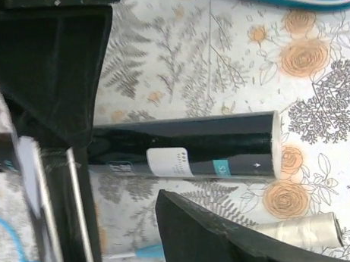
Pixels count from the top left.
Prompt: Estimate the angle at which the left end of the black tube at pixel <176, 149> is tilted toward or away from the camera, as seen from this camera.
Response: 23° away from the camera

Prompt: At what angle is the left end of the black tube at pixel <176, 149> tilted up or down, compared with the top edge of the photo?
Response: 4° down

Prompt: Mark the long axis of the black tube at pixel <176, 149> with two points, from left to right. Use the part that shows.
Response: <88, 155> and <281, 143>

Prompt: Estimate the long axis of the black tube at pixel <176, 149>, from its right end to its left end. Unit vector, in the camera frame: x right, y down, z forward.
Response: x=-0.93, y=0.09, z=0.37

